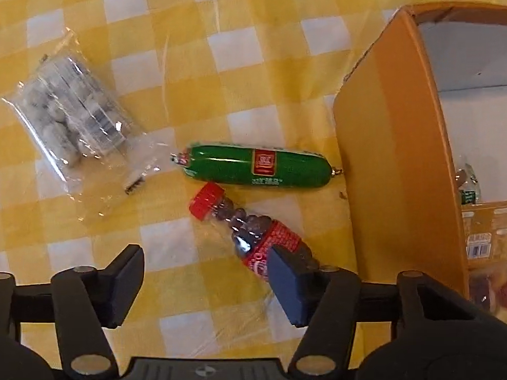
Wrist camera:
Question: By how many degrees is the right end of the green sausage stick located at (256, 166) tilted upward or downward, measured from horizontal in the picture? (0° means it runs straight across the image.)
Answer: 5° down

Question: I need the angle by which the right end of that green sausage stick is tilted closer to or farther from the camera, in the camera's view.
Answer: 4° farther

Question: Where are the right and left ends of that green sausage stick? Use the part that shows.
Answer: (341, 174) and (171, 159)

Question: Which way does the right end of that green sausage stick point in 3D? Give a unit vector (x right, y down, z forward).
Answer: (0.99, 0.09, 0.07)

